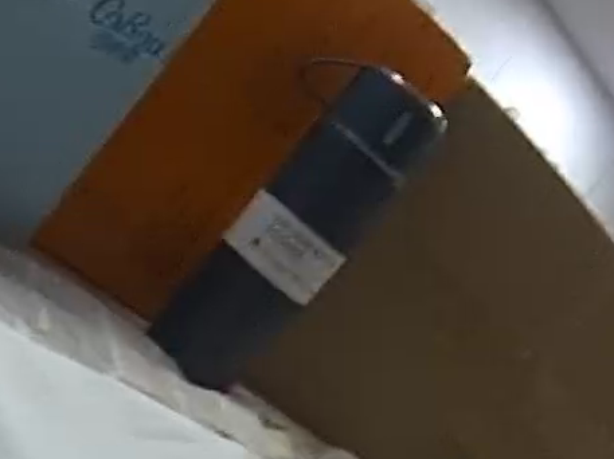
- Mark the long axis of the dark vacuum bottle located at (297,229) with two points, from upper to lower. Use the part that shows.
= (412,87) and (179,370)
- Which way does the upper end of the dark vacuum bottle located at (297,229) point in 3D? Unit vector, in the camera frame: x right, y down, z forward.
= x=0.64, y=-0.77, z=-0.01
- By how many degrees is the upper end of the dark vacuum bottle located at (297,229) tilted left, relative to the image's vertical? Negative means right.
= -39
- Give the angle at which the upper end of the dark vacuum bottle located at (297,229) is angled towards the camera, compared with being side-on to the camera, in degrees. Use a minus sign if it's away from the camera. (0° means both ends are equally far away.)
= 1
